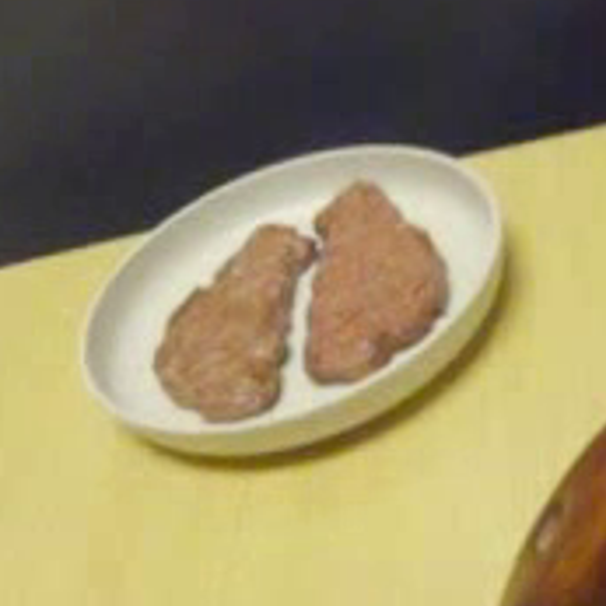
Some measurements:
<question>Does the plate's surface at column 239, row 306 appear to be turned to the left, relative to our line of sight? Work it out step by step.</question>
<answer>Normal (right, down, forward): [-0.41, -0.70, -0.58]
Result: yes</answer>
